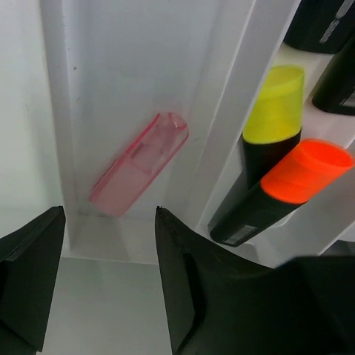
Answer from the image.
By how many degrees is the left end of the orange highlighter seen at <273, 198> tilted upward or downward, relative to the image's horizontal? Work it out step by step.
Ends: left <217, 244>; right <338, 145>
Result: down by 39°
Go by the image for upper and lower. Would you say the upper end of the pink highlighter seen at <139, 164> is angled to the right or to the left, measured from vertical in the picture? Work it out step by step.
Ends: upper <179, 116>; lower <100, 211>
Result: right
